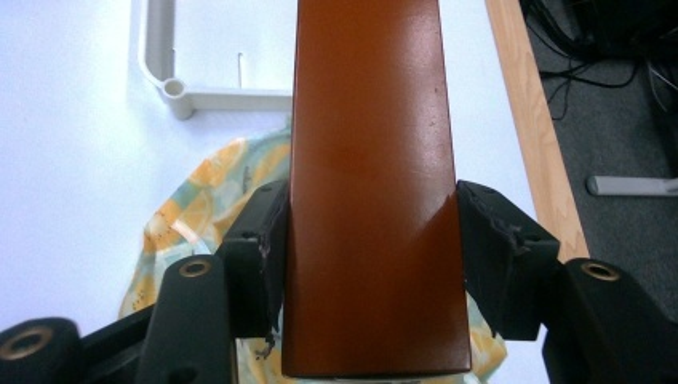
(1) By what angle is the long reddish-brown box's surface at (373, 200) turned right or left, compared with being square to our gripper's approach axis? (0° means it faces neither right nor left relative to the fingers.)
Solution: 3° right
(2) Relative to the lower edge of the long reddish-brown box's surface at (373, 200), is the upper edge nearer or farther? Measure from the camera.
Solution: Farther
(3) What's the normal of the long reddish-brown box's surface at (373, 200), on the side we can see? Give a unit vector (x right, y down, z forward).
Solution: x=0.06, y=-0.24, z=-0.97
